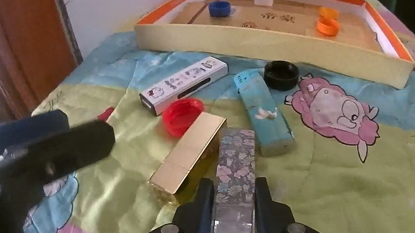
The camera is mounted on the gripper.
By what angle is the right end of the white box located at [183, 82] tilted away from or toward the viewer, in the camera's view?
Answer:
26° away
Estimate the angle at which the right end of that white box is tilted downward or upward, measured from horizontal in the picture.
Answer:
29° up
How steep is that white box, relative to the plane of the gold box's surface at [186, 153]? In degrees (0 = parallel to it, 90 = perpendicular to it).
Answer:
1°
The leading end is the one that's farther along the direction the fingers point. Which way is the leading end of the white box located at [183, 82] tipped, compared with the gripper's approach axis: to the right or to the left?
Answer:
Right
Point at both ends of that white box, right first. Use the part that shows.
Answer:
[224, 60] and [143, 106]
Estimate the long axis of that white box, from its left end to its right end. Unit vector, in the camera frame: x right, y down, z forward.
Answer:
[0.75, -0.51, 0.43]
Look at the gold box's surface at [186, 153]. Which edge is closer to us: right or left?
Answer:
Right
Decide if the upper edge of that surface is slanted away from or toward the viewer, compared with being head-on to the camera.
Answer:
Away
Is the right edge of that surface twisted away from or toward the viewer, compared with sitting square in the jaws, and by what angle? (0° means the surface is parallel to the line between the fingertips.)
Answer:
4° toward
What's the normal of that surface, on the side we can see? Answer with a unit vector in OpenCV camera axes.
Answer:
[-0.14, -0.72, -0.68]
